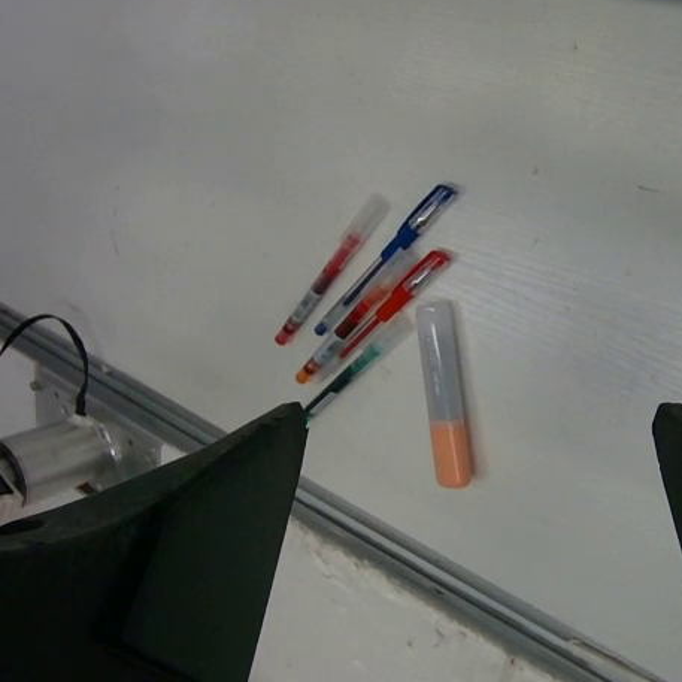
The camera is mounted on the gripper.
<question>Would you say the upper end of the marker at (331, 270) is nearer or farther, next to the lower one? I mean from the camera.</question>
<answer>Nearer.</answer>
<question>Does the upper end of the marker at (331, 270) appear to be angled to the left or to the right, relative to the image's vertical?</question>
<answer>Right.</answer>
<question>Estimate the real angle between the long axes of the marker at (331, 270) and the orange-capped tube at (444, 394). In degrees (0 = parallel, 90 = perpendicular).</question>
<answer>55 degrees.</answer>
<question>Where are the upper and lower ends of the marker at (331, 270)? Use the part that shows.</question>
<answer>(382, 198) and (279, 343)</answer>
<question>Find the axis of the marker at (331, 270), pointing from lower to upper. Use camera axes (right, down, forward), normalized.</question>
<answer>[0.49, -0.65, -0.58]</answer>
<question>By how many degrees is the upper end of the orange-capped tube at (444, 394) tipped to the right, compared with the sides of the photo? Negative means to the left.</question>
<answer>-7</answer>
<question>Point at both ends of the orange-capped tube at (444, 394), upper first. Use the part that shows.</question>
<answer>(432, 303) and (456, 488)</answer>
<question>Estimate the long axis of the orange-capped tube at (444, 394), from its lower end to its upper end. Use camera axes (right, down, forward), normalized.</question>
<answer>[-0.12, -0.99, 0.03]</answer>
